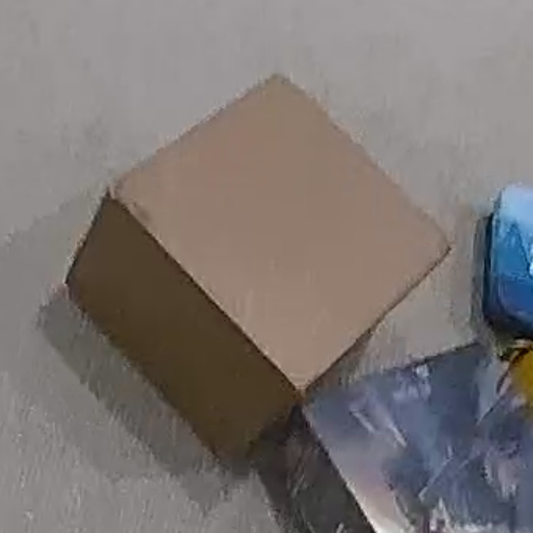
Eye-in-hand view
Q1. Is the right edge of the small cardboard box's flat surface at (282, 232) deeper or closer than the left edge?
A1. Deeper

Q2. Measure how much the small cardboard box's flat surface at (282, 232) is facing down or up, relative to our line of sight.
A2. Up by 29 degrees

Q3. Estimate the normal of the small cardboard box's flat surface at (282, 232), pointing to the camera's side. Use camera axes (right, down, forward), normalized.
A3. (0.38, -0.42, -0.82)

